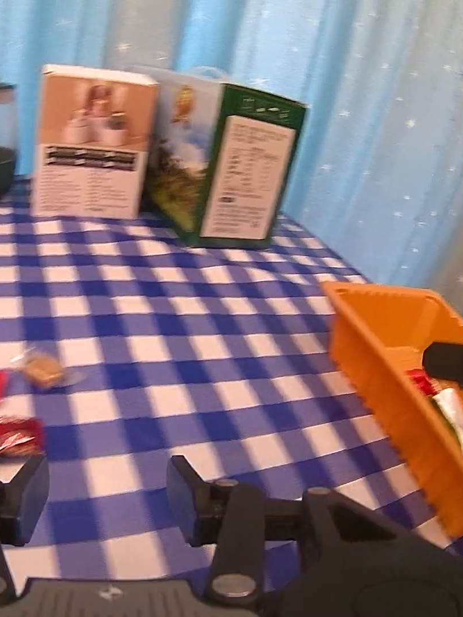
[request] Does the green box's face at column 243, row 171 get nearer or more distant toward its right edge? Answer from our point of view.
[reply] more distant
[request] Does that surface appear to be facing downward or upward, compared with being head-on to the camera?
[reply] down
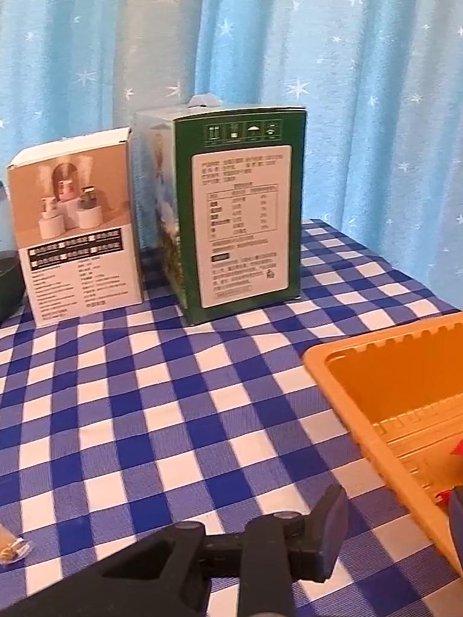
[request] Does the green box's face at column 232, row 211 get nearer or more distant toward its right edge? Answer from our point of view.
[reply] more distant
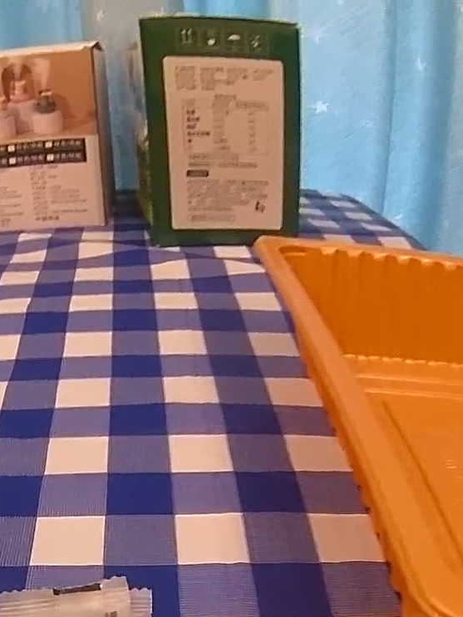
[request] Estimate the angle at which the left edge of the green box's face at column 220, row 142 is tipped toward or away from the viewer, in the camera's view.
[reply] 12 degrees toward
